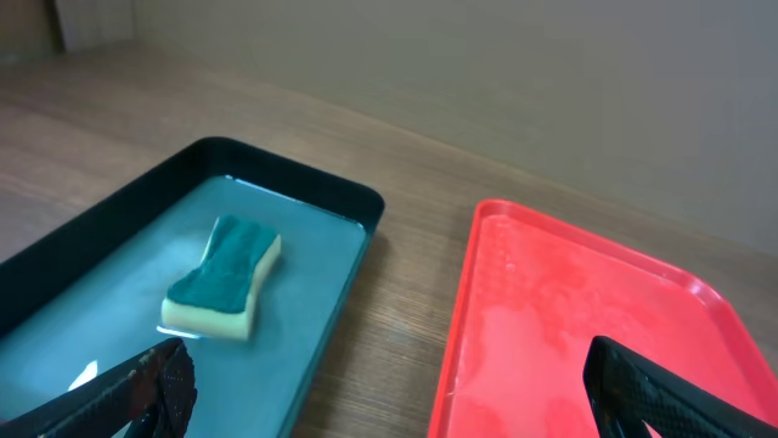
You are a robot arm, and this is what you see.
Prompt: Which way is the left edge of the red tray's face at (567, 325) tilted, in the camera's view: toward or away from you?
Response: Toward

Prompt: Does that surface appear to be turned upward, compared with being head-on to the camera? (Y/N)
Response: Y

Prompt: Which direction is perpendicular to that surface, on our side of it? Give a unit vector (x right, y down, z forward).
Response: x=0.26, y=-0.77, z=-0.58

